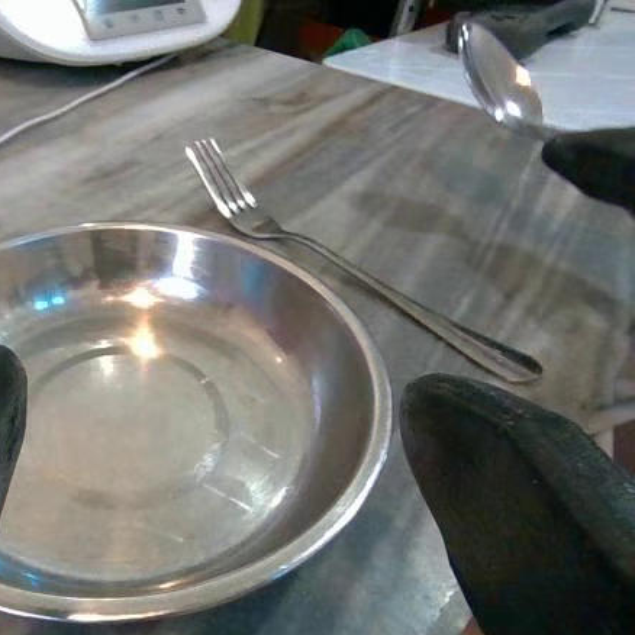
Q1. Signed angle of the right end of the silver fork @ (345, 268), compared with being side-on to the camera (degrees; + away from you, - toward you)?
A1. -27

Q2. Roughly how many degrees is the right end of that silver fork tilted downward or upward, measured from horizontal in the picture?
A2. downward by 31°

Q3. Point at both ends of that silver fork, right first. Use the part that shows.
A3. (535, 381) and (174, 168)

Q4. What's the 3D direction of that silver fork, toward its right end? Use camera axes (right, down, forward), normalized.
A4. [0.75, 0.52, -0.41]

